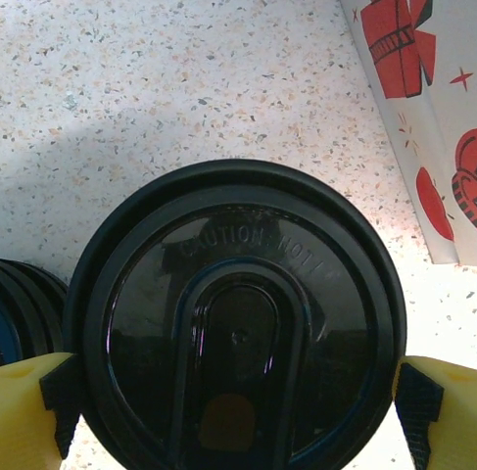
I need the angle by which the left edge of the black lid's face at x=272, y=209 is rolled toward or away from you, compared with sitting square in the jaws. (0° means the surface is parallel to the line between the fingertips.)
3° toward
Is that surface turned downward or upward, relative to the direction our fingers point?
up
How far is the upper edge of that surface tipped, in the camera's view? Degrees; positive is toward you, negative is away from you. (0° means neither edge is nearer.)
-4
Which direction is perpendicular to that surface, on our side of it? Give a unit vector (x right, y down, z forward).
(0.06, 0.00, -1.00)
